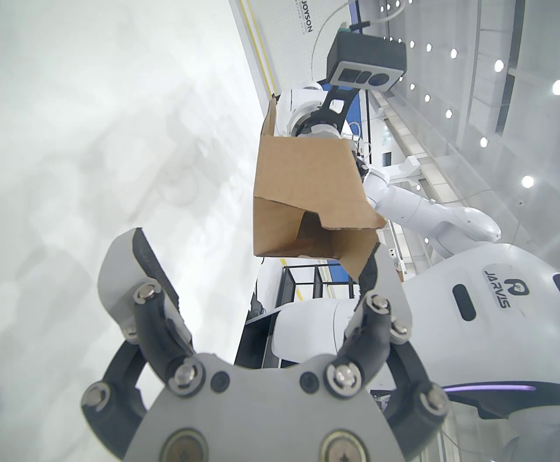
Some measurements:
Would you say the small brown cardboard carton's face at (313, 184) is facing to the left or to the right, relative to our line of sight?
to the right
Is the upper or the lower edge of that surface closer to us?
the lower edge
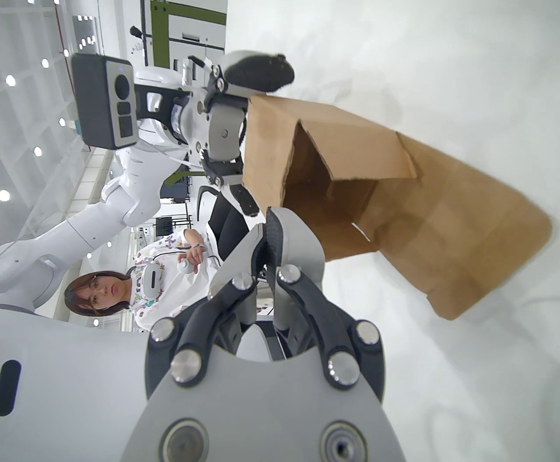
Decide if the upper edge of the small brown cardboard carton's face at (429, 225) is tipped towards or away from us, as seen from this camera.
towards us
